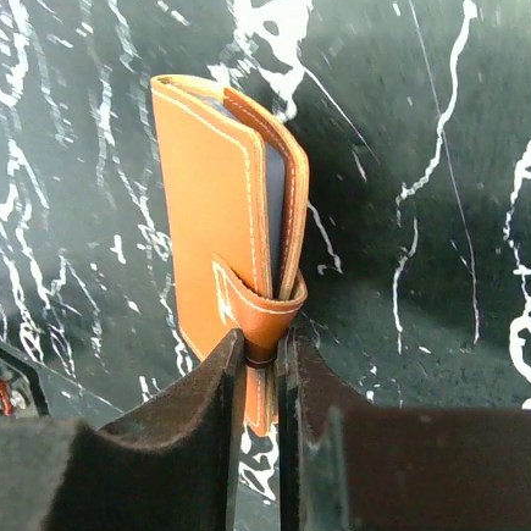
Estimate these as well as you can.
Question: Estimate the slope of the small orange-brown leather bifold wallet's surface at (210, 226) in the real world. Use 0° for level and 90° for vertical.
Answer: 21 deg.

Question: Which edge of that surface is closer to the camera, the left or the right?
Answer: The right edge.

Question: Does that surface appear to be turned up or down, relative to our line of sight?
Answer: Down.

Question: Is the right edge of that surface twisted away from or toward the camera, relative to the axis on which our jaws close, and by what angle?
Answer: Toward the camera by 55 deg.

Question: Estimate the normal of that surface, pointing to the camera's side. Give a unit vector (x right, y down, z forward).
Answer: (-0.83, 0.28, -0.48)

